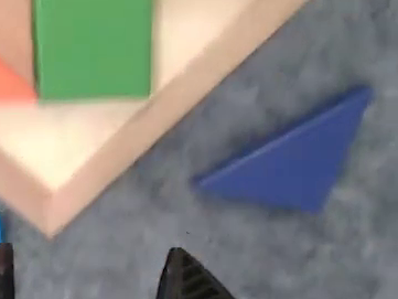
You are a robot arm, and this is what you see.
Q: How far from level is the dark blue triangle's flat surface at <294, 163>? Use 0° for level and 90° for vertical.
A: 3°
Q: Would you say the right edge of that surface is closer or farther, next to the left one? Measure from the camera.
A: farther
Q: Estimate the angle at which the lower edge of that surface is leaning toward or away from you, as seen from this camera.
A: away from me by 23°
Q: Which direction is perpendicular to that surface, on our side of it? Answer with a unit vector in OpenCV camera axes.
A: [0.28, 0.33, -0.90]
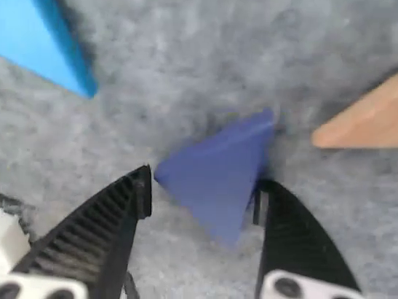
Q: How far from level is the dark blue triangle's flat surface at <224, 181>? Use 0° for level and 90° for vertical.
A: 1°
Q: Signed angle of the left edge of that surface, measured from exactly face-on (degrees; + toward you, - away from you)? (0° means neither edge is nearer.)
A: -5
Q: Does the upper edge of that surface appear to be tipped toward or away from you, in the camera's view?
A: toward me
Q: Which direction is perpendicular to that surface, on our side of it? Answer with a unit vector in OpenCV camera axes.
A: [-0.11, 0.67, -0.74]
